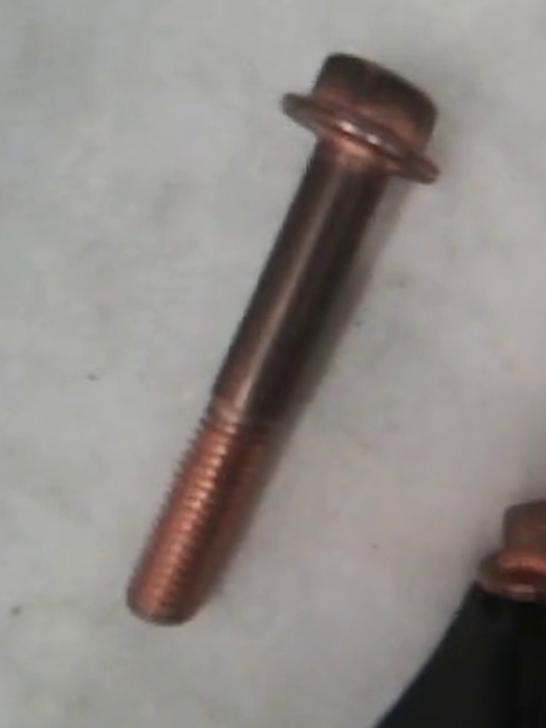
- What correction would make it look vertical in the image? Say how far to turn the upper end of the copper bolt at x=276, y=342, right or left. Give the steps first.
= Ends: upper x=388, y=71; lower x=157, y=623
Result: Turn it left by 23°.
